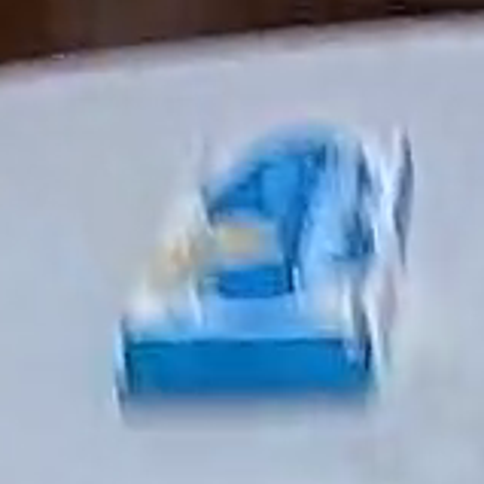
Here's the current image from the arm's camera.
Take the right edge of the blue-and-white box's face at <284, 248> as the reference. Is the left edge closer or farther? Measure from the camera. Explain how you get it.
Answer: Normal (right, down, forward): (-0.13, -0.88, -0.46)
Result: Farther
